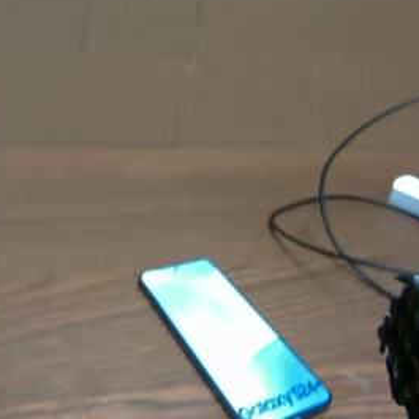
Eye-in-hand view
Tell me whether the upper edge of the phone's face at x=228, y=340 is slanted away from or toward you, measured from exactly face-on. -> away
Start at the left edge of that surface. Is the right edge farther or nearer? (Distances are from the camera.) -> farther
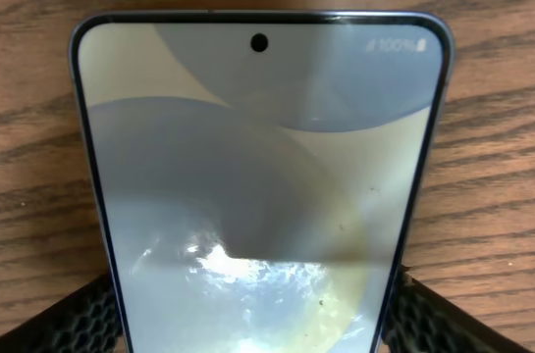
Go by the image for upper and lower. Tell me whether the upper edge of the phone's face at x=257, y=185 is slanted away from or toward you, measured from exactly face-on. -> toward
